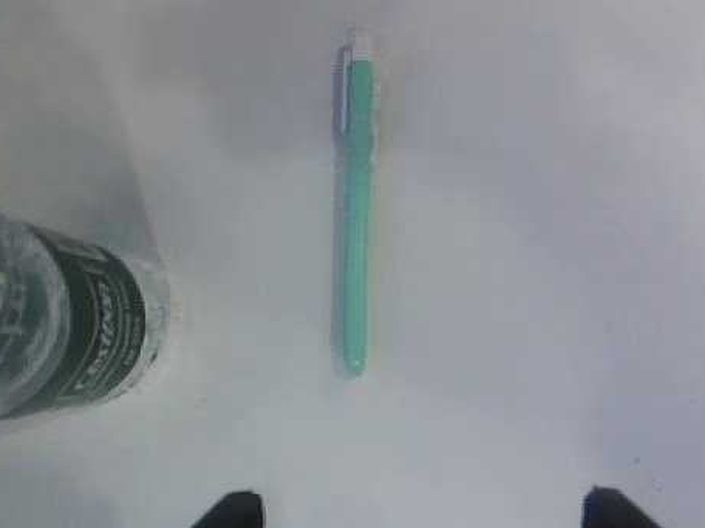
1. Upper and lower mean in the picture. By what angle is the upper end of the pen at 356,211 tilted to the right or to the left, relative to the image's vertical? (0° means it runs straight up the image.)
0°
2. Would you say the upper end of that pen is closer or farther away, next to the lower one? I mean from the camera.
farther away
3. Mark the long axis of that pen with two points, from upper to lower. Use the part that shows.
356,32 and 356,374
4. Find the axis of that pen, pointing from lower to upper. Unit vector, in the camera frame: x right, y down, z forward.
x=0.01, y=-0.99, z=0.13
